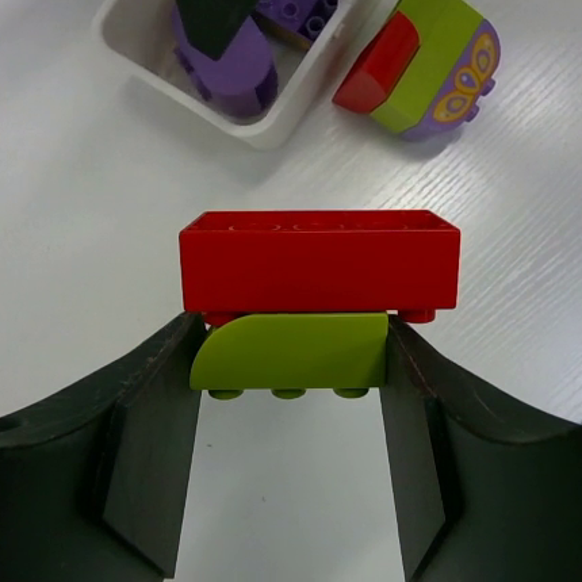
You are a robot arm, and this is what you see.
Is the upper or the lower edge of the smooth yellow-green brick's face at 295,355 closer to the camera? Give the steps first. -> Normal (right, down, forward): x=-0.03, y=0.28, z=-0.96
Result: Upper
